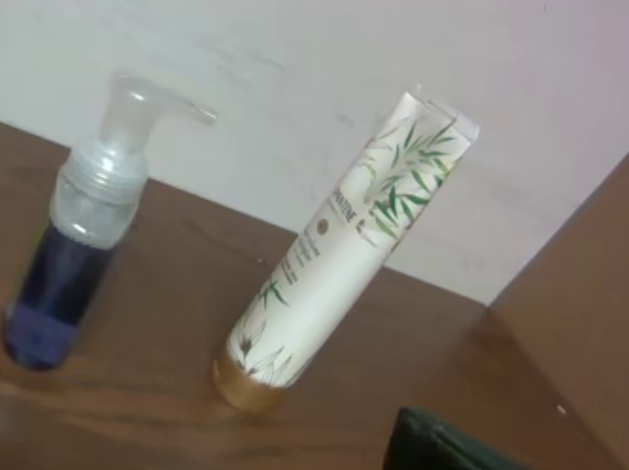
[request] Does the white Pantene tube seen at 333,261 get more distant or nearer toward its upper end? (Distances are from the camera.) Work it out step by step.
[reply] Ends: upper 446,107; lower 230,401
Axis, lower to upper (right, down, forward): (0.52, -0.79, -0.33)
Result: Nearer
